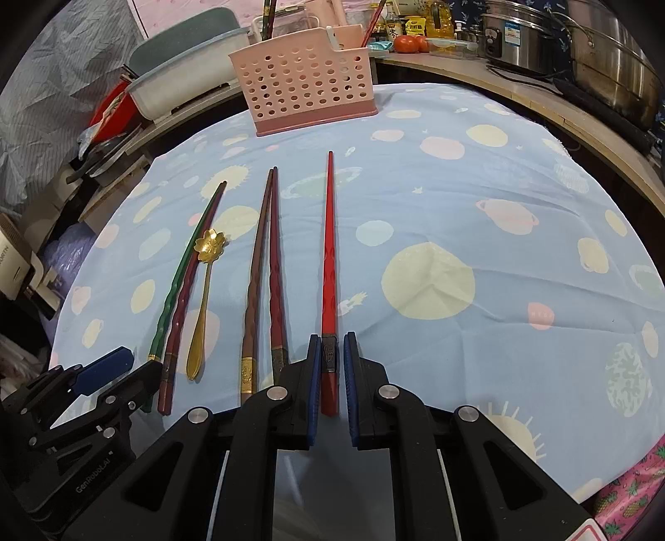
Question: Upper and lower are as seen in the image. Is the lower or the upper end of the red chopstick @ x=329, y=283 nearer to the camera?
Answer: lower

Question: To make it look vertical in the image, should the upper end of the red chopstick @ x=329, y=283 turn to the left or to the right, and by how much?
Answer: 0°

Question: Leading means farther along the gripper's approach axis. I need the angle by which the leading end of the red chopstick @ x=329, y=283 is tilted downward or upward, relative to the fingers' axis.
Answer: up by 39°

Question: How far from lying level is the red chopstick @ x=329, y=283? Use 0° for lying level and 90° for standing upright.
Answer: 1°

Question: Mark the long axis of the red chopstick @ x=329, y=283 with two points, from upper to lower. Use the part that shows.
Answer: x=330, y=151 and x=329, y=415

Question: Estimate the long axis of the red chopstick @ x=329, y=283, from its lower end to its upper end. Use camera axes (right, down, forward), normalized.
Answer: [0.00, -0.78, 0.62]

